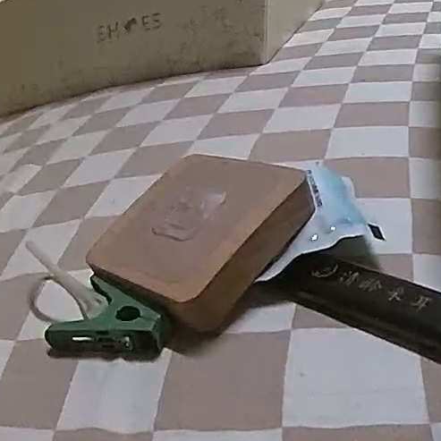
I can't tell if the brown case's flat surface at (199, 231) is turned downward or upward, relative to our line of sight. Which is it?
upward
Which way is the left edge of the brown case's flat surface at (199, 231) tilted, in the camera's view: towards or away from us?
away from us
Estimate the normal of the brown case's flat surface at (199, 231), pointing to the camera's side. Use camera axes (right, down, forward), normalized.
[-0.37, -0.75, -0.55]
